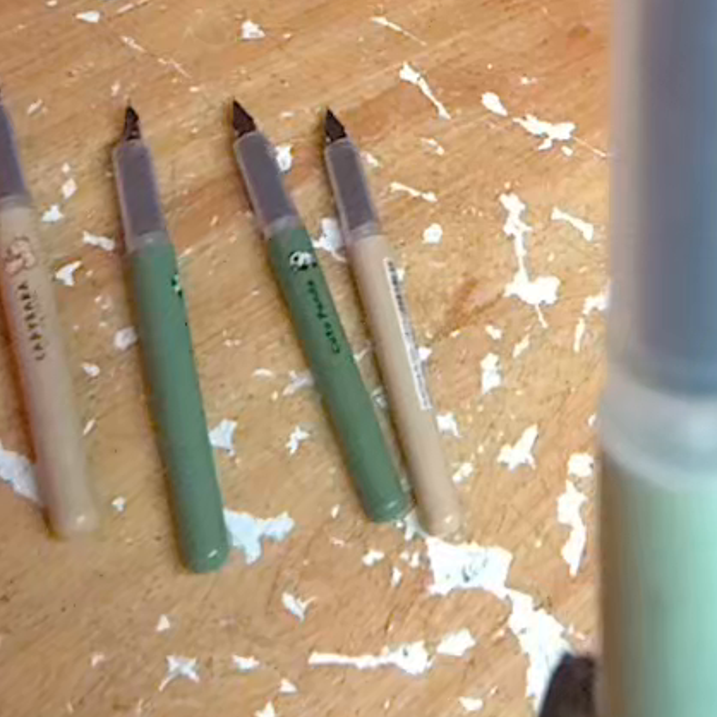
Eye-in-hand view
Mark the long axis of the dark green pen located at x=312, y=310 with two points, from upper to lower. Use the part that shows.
x=234, y=104 and x=393, y=520

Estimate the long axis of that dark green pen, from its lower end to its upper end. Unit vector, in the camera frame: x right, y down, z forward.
(-0.39, -0.88, 0.27)

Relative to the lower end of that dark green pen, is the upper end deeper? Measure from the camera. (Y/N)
Y

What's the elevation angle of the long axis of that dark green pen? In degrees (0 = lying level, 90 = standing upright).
0 deg

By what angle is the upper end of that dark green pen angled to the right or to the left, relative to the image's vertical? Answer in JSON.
{"direction": "left", "degrees": 21}

